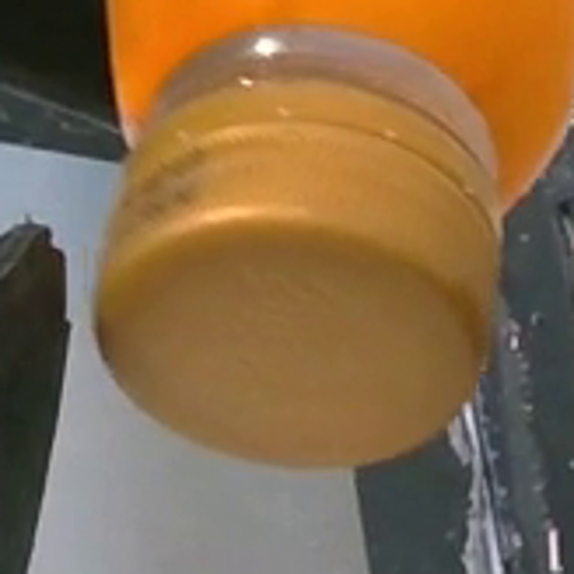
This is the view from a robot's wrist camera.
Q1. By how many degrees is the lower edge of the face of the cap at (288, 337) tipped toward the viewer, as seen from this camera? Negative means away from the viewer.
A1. -43

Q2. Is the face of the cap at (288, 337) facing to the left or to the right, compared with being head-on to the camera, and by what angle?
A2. to the left by 8°

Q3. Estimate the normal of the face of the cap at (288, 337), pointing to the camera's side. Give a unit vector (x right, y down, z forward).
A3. [-0.10, 0.65, -0.76]

